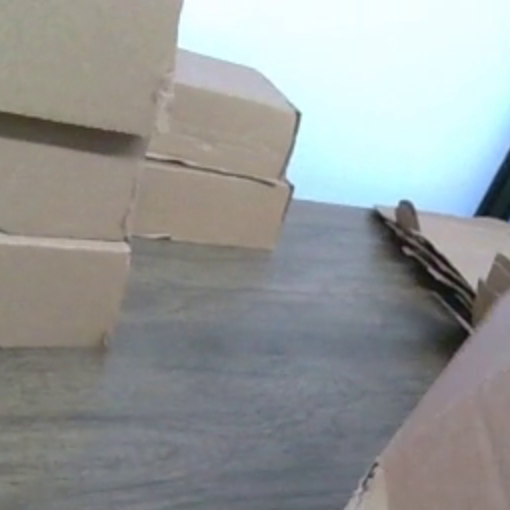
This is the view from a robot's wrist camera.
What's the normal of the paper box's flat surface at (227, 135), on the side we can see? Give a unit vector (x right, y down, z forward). x=0.36, y=0.36, z=-0.86
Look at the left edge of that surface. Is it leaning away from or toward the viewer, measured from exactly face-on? Toward
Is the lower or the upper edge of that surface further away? Lower
